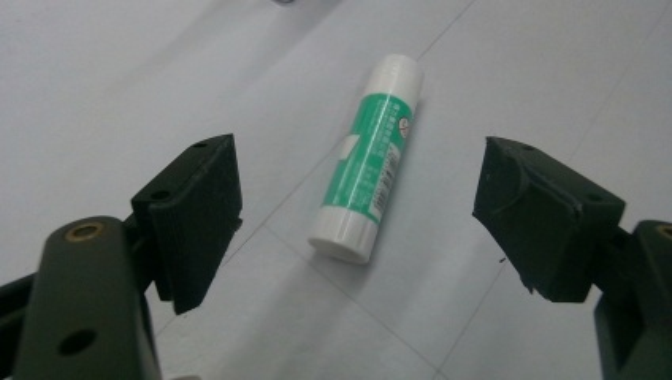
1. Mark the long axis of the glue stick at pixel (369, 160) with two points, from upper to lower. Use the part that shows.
(404, 56) and (336, 258)
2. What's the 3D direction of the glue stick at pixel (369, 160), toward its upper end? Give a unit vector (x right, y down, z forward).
x=0.32, y=-0.87, z=0.37
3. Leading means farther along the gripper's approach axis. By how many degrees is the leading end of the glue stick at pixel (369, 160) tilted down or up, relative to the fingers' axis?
49° up
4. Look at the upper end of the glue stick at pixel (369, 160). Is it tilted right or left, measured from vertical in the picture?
Right
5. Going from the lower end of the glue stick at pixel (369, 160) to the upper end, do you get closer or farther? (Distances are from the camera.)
Farther
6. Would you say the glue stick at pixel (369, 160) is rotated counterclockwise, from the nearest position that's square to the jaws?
No
